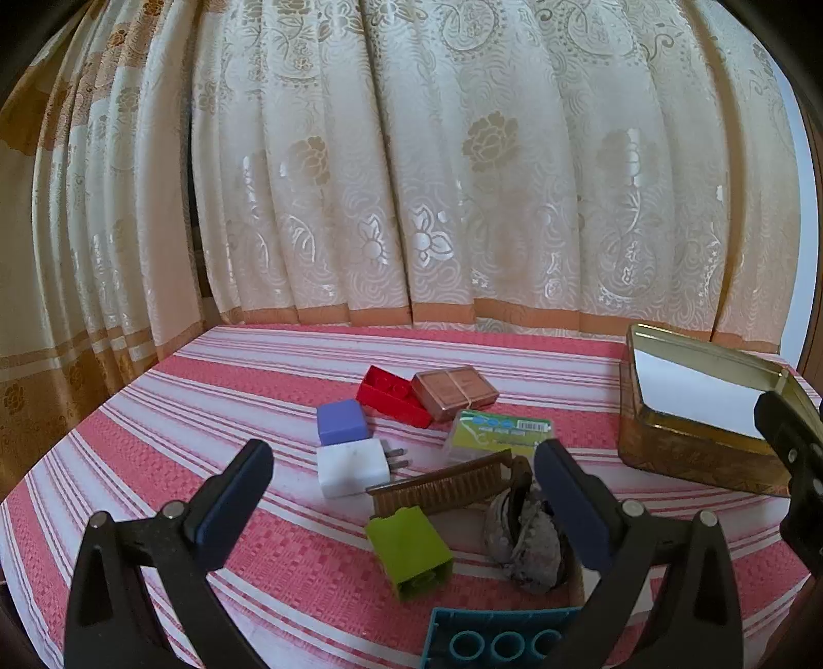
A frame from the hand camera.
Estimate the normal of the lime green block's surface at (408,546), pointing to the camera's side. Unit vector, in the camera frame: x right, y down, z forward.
x=-0.06, y=-0.91, z=-0.41
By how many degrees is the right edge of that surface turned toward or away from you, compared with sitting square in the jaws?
toward me by 5 degrees
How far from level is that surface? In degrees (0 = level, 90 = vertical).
1 degree
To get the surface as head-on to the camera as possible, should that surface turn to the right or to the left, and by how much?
turn it to the right by 4 degrees
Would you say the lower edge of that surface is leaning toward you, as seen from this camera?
yes
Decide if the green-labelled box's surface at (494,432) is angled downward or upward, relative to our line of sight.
upward
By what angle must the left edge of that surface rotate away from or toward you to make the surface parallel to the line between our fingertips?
turn it toward me by 5 degrees
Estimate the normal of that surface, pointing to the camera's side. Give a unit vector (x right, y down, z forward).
x=-0.06, y=-0.93, z=-0.37
